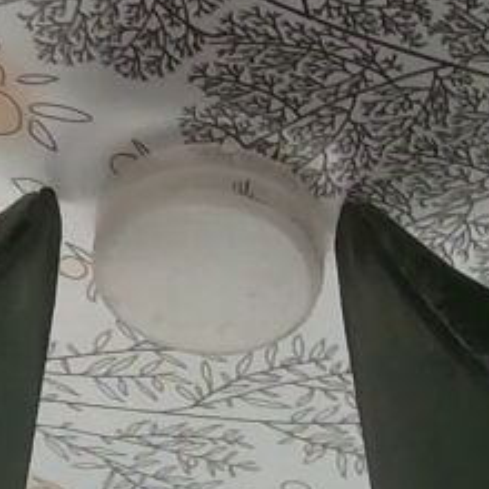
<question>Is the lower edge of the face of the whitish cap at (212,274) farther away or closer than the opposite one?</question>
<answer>farther away</answer>
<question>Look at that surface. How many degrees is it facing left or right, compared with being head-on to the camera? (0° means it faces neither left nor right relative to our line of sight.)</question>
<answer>right by 3 deg</answer>
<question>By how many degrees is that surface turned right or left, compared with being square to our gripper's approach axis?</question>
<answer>right by 2 deg</answer>
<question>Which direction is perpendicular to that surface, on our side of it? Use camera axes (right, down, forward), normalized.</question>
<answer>(0.07, 0.62, -0.78)</answer>
